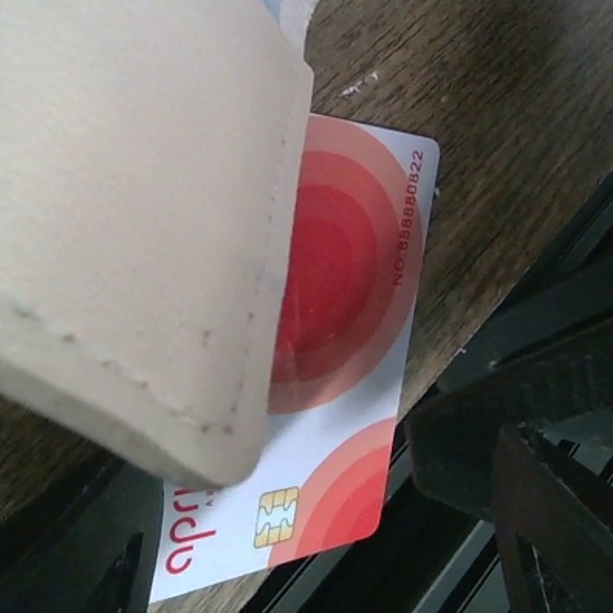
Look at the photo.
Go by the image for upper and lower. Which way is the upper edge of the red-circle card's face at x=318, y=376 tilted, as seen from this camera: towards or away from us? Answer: towards
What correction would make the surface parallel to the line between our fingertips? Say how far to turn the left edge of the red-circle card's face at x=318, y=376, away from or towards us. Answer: turn it 36° away from us
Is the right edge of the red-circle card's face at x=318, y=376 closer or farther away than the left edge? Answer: farther away
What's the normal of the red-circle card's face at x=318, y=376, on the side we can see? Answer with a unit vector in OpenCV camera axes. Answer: x=0.57, y=0.25, z=-0.78
